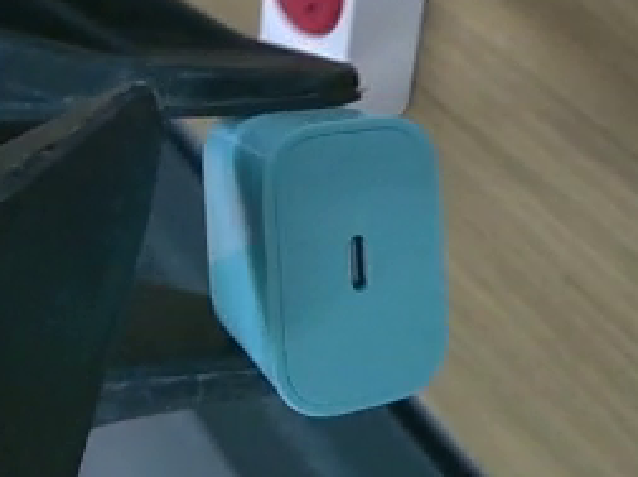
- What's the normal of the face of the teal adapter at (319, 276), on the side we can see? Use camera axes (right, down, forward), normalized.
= (0.22, 0.18, -0.96)
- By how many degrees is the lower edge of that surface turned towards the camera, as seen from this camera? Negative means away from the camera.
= -13
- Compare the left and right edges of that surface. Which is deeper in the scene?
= the right edge
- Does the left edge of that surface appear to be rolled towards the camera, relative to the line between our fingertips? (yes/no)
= yes
